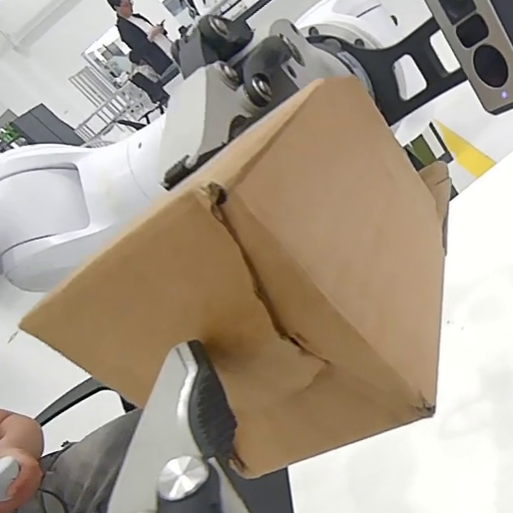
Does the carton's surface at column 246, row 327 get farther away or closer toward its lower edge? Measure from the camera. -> farther away
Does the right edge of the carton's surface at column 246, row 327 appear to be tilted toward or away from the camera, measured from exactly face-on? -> toward
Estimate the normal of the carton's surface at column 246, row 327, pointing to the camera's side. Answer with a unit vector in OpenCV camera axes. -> [-0.32, 0.51, -0.80]
